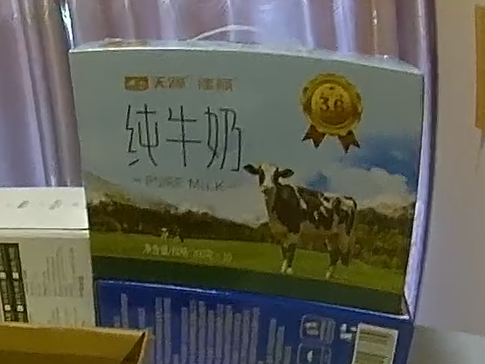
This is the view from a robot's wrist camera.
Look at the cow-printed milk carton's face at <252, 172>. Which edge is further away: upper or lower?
Lower
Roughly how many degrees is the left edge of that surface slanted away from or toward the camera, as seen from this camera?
3° away
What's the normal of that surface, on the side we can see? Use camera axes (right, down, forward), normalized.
x=-0.07, y=0.25, z=-0.97
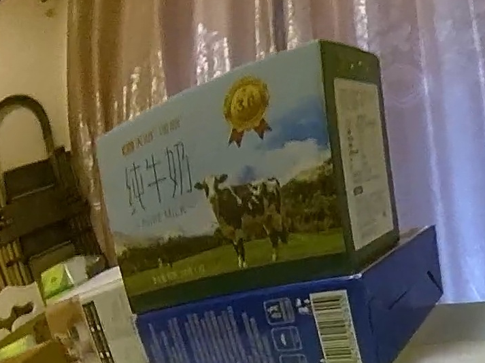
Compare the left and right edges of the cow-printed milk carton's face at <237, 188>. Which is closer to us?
Right
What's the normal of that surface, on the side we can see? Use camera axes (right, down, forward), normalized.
x=-0.56, y=0.12, z=-0.82
